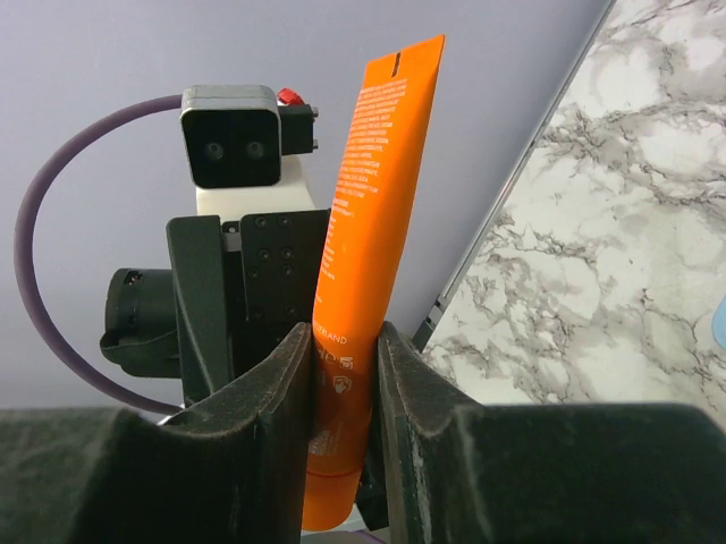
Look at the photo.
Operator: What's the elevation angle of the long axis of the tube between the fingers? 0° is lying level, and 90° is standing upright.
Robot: 14°
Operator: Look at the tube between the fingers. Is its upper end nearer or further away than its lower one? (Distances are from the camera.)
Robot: Nearer
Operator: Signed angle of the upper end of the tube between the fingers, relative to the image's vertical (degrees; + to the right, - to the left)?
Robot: 10
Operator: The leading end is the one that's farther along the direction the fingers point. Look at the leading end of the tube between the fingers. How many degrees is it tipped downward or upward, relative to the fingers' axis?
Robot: 47° up
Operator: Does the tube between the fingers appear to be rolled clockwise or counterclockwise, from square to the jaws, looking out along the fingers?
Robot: CW
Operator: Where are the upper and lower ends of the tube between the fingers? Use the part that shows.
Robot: x=403, y=28 and x=318, y=531
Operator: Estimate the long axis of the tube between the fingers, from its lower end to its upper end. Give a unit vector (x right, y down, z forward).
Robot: [0.16, -0.98, -0.11]
